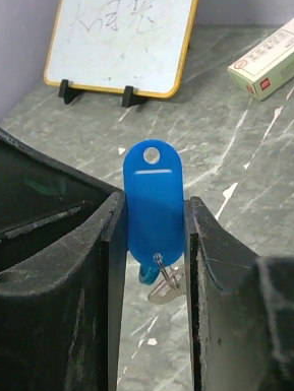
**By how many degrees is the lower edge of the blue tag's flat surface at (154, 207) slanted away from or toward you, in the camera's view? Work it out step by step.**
Normal (right, down, forward): x=-0.14, y=0.17, z=-0.97
Result: 12 degrees away

